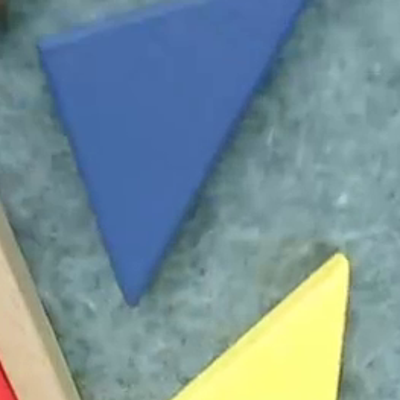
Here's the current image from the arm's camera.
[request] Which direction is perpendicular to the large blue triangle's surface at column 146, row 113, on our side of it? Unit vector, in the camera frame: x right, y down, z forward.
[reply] (-0.02, 0.19, -0.98)
